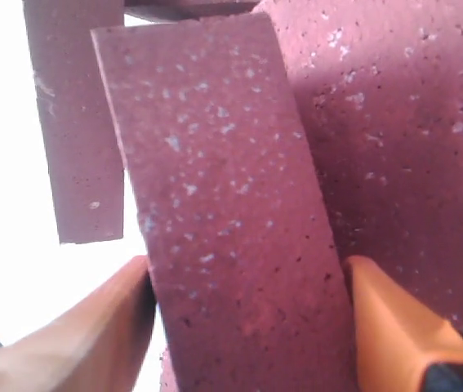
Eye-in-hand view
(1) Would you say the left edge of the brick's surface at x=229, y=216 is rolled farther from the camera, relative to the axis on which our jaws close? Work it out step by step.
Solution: Normal (right, down, forward): x=0.17, y=-0.06, z=-0.98
Line between the fingertips: x=1.00, y=0.02, z=-0.04
Result: no
